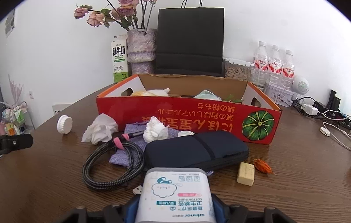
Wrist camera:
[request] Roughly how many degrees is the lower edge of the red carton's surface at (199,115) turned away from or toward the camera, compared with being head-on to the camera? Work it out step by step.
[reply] Normal (right, down, forward): x=-0.13, y=0.43, z=-0.89
Result: 27 deg away from the camera.
